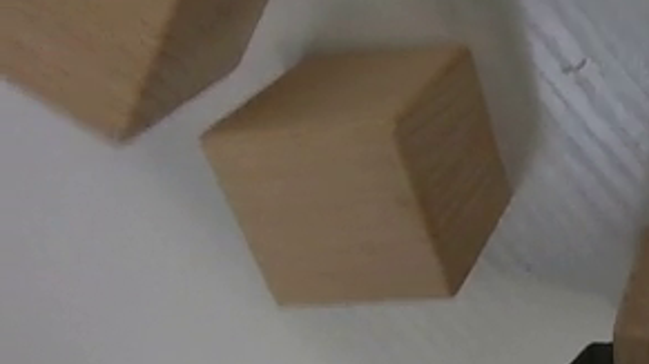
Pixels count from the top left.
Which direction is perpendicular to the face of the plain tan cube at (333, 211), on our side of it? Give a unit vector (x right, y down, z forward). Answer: [-0.43, 0.47, -0.77]
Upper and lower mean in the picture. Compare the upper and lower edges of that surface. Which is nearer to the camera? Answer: The upper edge.
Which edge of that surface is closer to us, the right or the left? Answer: The right edge.
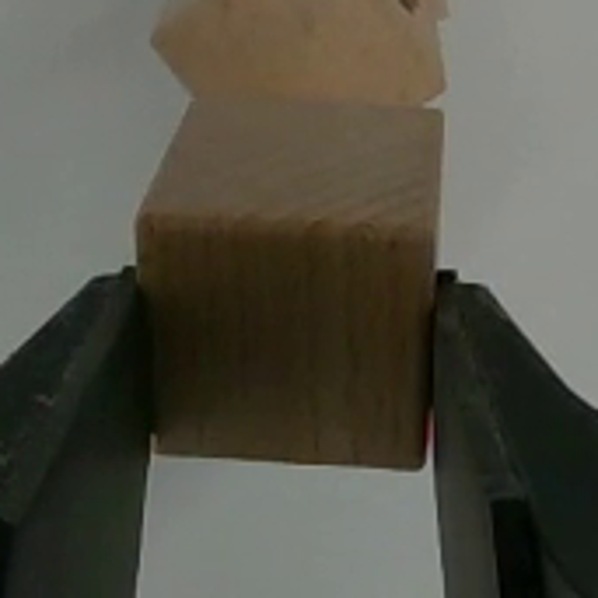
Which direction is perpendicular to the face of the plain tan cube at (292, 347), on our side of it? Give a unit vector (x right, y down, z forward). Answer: [-0.09, 0.47, -0.88]
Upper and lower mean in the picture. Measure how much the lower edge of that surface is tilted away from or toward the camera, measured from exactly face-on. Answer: 30 deg away from the camera.
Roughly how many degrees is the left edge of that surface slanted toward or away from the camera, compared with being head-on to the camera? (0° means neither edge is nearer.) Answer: 6 deg away from the camera.
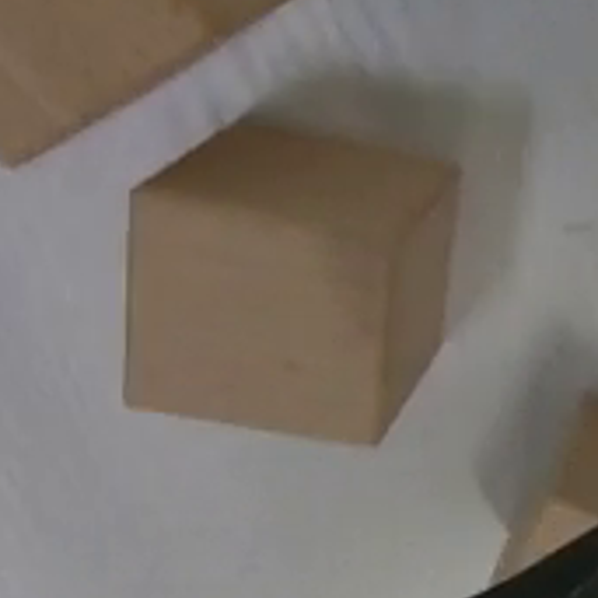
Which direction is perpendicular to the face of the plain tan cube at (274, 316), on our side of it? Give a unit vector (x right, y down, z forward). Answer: [-0.32, 0.40, -0.86]
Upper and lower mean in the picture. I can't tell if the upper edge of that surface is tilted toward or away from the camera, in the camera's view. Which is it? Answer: Toward the camera.
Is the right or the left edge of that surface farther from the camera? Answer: The left edge.
